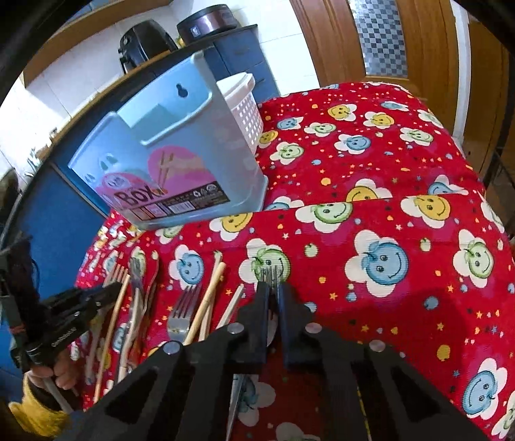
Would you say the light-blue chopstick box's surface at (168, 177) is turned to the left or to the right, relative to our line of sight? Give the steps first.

Normal (right, down, forward): [-0.08, 0.81, -0.59]
Result: Left.

